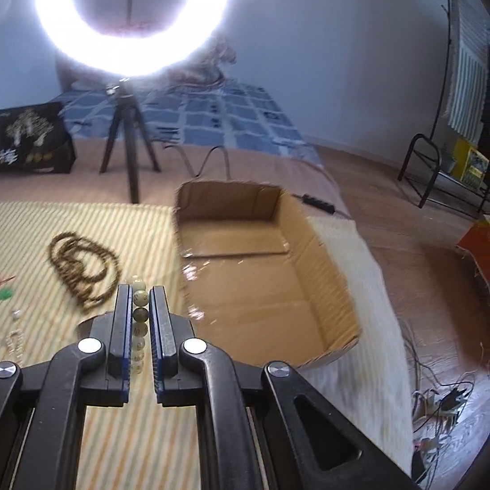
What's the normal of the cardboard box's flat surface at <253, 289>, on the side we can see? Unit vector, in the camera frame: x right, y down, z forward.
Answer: x=0.23, y=-0.71, z=-0.67
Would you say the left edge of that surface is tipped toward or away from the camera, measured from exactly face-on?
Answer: Toward the camera.
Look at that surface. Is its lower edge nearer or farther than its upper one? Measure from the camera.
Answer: Nearer.
